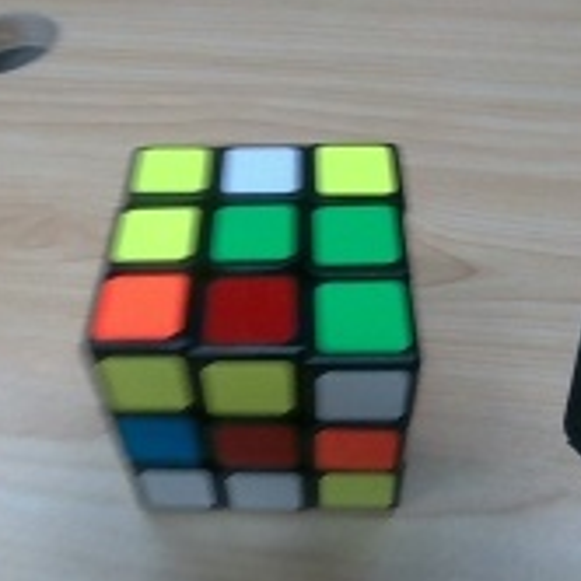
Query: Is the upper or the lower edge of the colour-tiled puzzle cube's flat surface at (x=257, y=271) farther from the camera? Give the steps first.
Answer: Normal (right, down, forward): x=0.01, y=-0.63, z=-0.78
Result: Upper.
